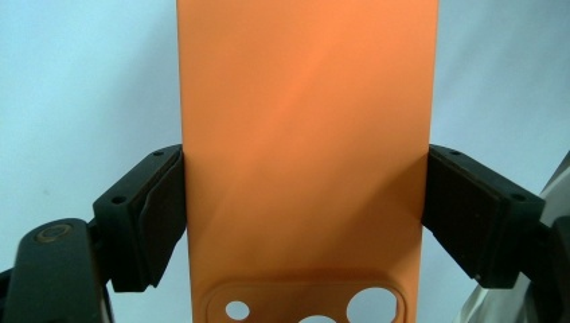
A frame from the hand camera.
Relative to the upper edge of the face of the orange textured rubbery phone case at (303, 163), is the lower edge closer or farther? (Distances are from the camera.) farther
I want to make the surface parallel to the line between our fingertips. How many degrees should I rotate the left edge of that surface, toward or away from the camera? turn it 2° away from the camera
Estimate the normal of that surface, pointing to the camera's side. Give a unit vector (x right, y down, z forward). [0.03, 0.13, -0.99]
